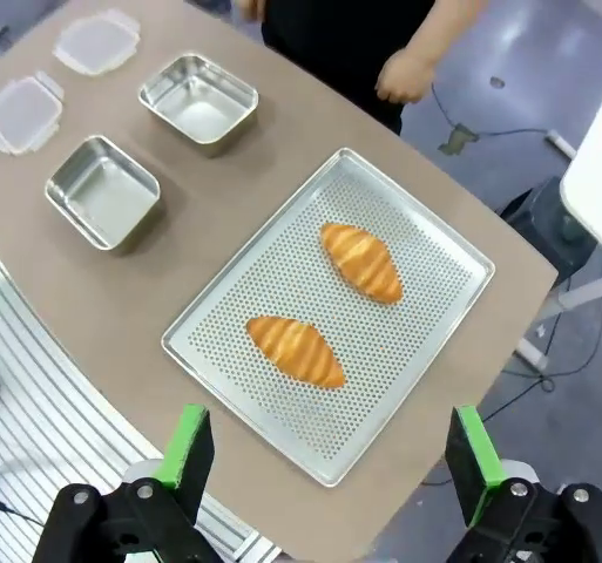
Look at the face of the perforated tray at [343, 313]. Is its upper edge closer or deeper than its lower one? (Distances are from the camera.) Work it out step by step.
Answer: Normal (right, down, forward): x=0.02, y=-0.26, z=-0.97
Result: deeper
